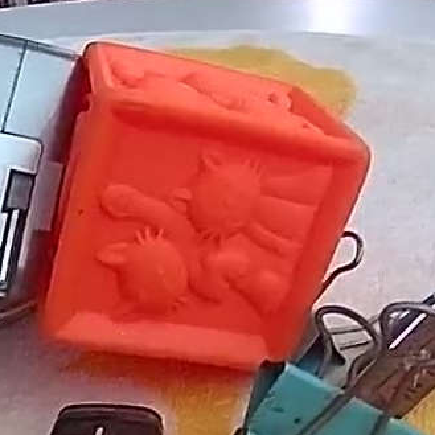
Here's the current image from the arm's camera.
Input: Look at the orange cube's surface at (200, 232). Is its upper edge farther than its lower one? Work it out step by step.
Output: Normal (right, down, forward): x=0.14, y=0.33, z=-0.93
Result: No
